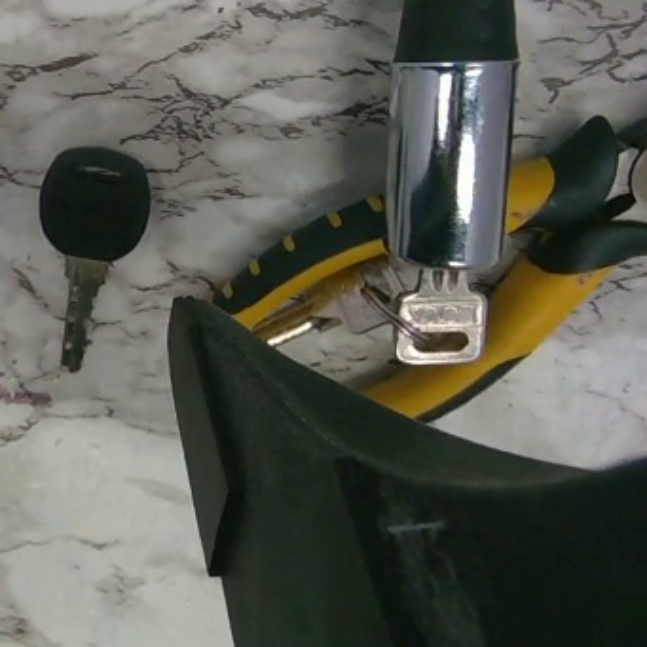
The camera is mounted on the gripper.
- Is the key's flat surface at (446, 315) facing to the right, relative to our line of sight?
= Yes.
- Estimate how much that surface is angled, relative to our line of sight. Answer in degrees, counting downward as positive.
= 23
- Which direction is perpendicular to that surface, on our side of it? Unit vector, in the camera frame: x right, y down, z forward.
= (0.20, 0.38, -0.90)
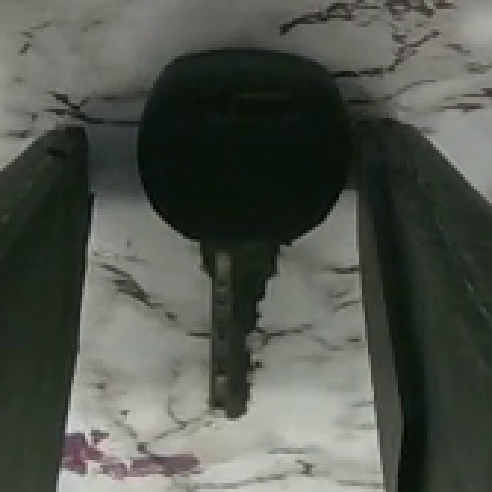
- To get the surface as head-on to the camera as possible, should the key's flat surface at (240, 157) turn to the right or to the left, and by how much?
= Turn it right by 1°.
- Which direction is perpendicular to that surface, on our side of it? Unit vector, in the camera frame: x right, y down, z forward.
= (-0.01, 0.53, -0.85)
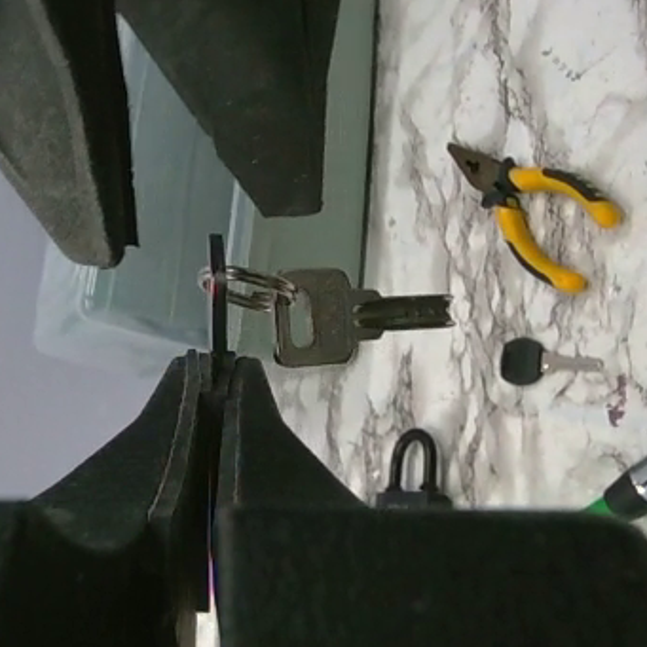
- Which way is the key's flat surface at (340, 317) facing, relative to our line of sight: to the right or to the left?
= Right.
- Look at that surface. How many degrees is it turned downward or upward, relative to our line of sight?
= Up by 5°.
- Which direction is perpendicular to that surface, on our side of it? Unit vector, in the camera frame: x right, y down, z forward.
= (0.37, -0.07, -0.93)
